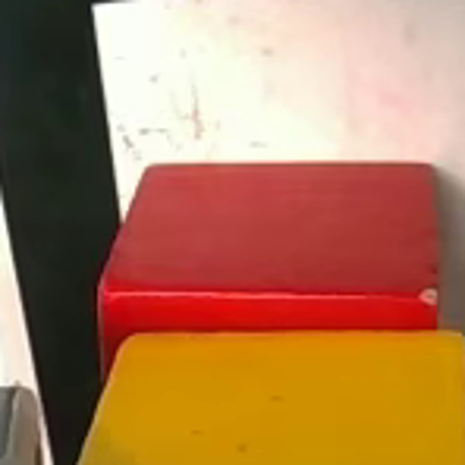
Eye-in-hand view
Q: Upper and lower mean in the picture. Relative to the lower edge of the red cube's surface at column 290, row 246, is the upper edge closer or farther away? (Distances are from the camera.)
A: Farther away
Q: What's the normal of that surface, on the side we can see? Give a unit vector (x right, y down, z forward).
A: (-0.02, -0.91, -0.42)
